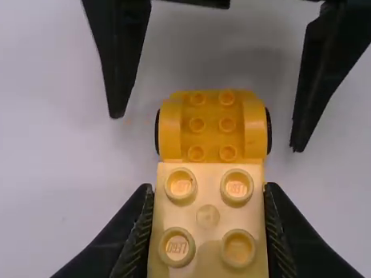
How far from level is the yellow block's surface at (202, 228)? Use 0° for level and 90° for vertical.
0 degrees
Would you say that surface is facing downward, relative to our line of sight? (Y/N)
N
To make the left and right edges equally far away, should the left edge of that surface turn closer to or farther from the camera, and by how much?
Turn it closer to the camera by 2 degrees
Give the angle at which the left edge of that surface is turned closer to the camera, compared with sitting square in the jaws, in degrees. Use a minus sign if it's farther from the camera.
-2
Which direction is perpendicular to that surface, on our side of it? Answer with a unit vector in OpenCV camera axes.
(-0.09, -0.39, -0.92)
